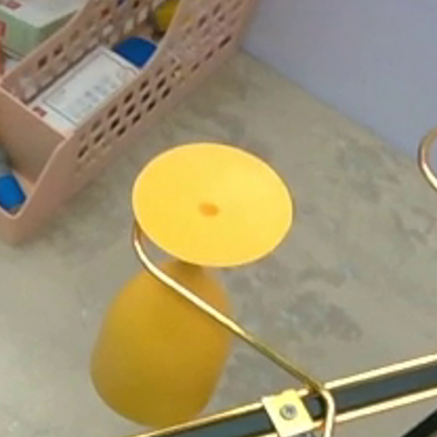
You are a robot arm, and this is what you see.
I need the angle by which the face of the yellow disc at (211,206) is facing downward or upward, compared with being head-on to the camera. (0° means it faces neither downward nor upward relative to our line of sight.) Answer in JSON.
{"direction": "up", "degrees": 39}
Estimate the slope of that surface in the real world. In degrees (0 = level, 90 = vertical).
3 degrees
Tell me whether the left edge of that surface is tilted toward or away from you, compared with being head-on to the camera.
toward
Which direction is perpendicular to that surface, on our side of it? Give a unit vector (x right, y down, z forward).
x=0.20, y=-0.61, z=-0.77
